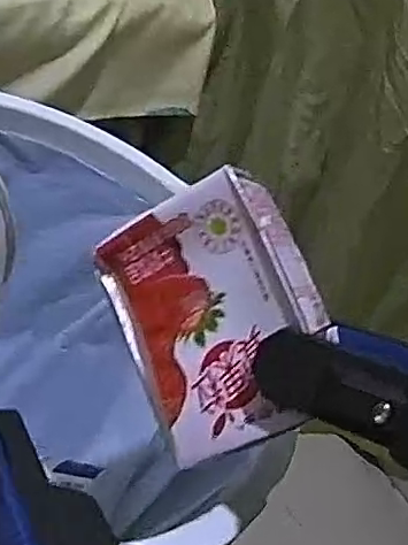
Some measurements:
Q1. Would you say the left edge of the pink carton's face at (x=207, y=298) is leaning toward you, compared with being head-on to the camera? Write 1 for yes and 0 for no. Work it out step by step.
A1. Normal (right, down, forward): x=-0.35, y=0.19, z=-0.92
Result: 0

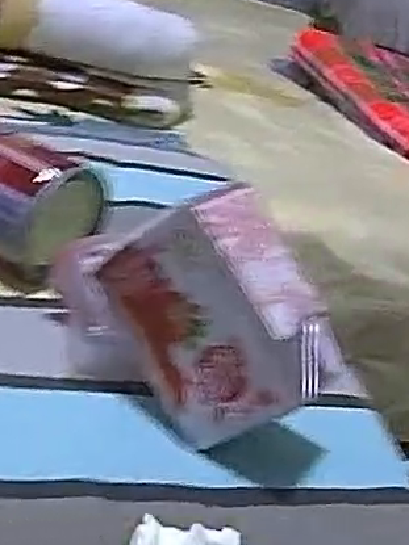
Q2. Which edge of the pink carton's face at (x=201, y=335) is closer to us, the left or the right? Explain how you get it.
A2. Normal (right, down, forward): x=-0.54, y=0.26, z=-0.80
Result: right

